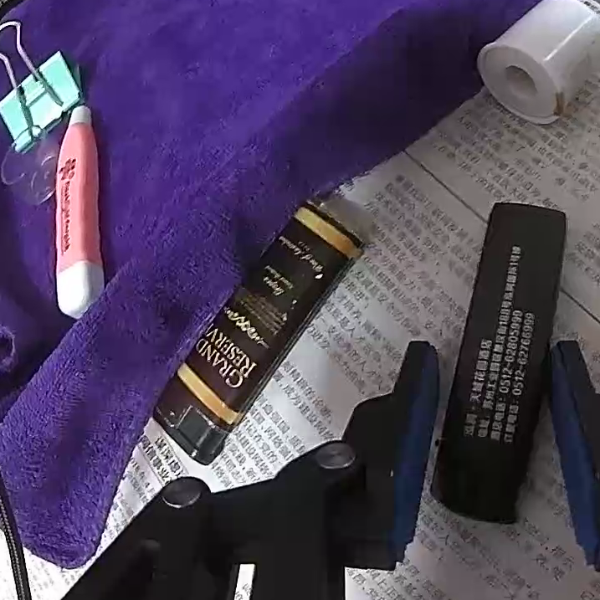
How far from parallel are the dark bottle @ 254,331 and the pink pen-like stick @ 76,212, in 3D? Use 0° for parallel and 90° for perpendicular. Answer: 59°
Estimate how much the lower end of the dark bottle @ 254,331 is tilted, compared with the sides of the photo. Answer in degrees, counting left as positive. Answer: 36
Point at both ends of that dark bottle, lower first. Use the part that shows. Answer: 175,445 and 340,220
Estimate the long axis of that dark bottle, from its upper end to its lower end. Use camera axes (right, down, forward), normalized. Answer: (-0.62, 0.79, -0.01)
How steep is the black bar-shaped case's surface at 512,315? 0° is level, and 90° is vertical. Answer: 3°
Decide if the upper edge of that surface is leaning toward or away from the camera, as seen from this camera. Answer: Away
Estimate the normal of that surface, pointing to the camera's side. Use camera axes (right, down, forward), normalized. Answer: (-0.32, -0.32, -0.89)
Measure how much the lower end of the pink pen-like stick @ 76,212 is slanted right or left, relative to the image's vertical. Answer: 1° right
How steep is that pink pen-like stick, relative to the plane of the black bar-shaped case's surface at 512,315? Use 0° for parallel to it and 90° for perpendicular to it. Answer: 1°
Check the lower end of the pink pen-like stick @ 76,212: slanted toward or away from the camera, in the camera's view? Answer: Toward
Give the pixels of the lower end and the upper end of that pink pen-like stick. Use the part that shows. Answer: 83,318 and 80,105
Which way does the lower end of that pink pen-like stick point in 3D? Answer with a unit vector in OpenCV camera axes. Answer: (0.29, 0.87, -0.39)
